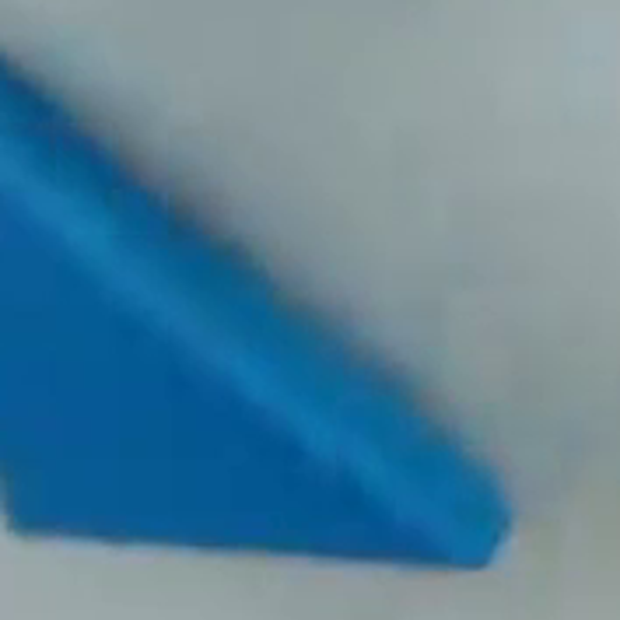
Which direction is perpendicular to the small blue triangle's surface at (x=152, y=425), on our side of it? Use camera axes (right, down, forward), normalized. [-0.42, 0.43, -0.80]
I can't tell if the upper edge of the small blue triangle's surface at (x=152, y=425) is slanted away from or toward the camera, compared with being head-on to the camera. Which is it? Toward
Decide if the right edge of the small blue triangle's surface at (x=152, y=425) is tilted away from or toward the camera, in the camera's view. Toward
